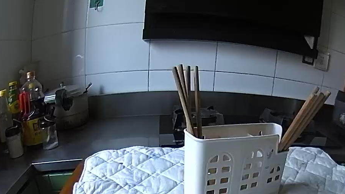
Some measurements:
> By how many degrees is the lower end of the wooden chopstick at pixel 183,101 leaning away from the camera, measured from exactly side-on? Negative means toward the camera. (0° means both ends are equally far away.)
-2
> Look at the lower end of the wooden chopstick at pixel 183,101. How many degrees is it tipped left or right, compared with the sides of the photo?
Right by 14 degrees.
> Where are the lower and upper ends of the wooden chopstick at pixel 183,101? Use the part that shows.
192,137 and 174,66
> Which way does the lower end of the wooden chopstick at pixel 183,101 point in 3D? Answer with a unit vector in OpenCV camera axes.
x=0.25, y=0.97, z=-0.06
